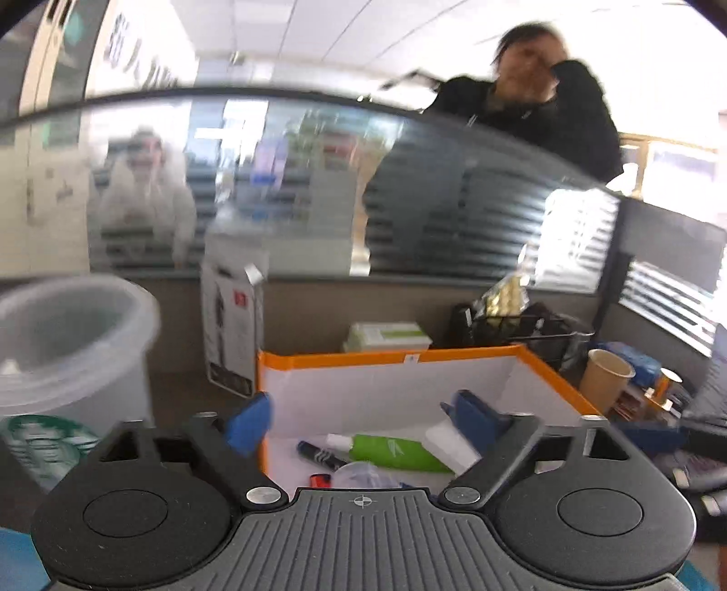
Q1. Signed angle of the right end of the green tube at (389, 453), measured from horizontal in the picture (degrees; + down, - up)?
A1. 12

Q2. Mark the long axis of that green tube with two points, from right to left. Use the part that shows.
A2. (452, 465) and (326, 438)

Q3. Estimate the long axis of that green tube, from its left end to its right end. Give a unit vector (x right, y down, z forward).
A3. x=0.97, y=0.25, z=-0.03

